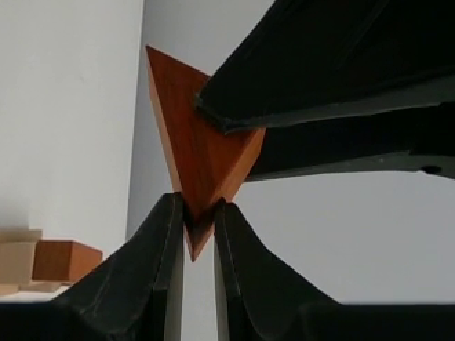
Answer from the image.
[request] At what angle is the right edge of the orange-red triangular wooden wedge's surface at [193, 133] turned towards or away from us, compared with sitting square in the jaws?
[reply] away by 4°
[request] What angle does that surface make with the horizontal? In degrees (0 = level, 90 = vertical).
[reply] 76°
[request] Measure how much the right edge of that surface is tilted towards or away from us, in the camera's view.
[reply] away by 4°
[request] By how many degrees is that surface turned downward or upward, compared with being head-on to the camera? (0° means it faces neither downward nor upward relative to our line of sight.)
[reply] up by 33°
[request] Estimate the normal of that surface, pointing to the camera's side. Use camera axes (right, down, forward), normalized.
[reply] x=0.10, y=-0.49, z=-0.86
